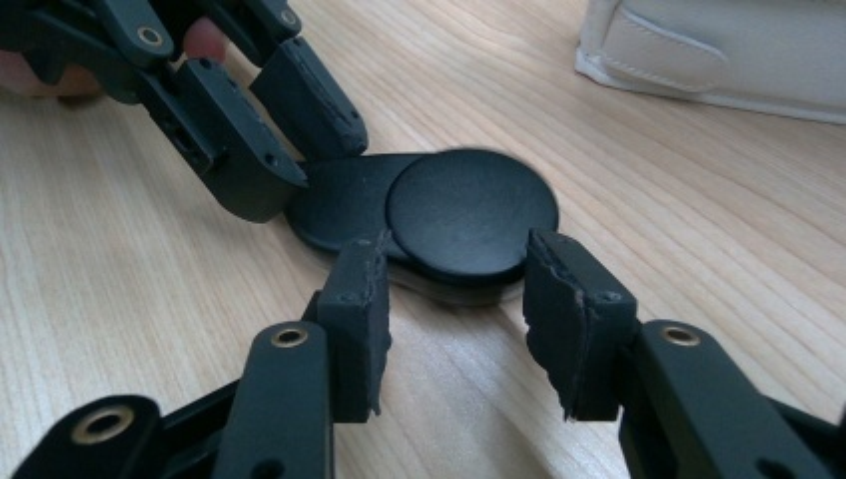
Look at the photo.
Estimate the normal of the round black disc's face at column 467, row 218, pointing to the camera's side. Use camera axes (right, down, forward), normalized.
(-0.01, -0.54, -0.84)
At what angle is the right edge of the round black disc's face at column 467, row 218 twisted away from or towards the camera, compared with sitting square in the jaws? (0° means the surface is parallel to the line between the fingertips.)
1° towards.
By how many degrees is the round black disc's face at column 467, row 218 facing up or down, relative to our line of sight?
36° up.
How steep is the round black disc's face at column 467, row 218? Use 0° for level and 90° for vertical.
3°.
